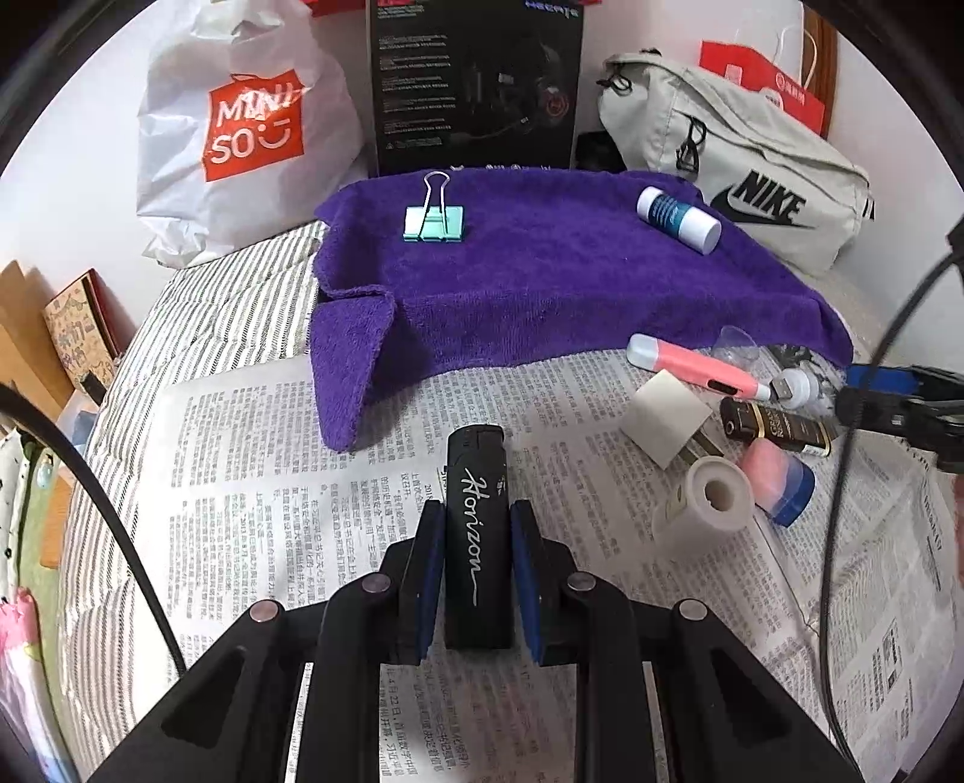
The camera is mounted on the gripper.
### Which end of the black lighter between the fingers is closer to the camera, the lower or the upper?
The lower end.

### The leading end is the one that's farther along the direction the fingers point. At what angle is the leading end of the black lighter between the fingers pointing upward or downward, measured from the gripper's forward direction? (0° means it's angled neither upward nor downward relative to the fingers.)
Upward by 44 degrees.

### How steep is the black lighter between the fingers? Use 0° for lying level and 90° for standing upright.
7 degrees.

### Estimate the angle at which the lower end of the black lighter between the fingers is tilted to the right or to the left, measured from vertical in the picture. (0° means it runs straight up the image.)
To the right by 2 degrees.

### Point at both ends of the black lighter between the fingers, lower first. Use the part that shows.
column 481, row 650 and column 473, row 424

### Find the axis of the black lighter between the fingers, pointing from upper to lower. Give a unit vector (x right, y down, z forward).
[0.04, 0.82, -0.57]

